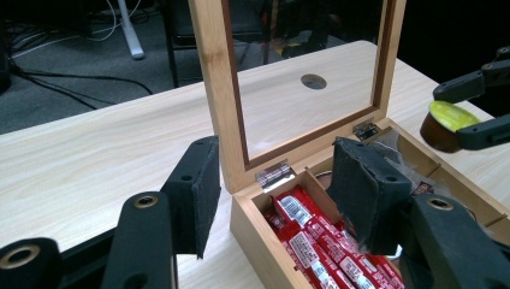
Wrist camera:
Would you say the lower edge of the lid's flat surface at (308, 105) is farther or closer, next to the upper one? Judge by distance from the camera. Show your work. Normal (right, down, forward): (0.55, 0.36, -0.75)
Result: farther
